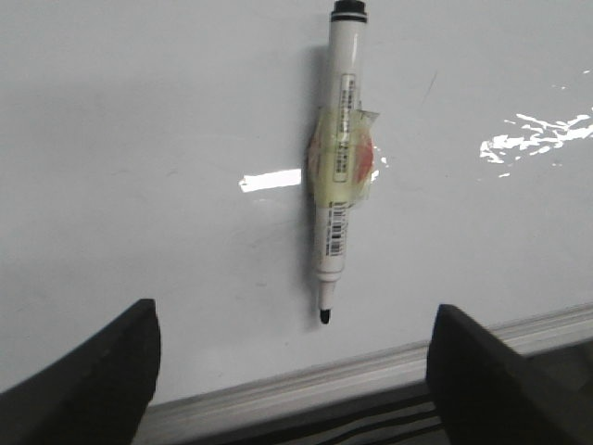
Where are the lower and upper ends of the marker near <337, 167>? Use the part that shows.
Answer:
<325, 323> and <350, 0>
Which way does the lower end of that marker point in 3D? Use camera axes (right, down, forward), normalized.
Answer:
(-0.06, 0.97, 0.22)
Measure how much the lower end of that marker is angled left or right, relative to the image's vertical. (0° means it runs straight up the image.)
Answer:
5° left
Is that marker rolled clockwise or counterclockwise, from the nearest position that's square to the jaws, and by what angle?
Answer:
1° clockwise
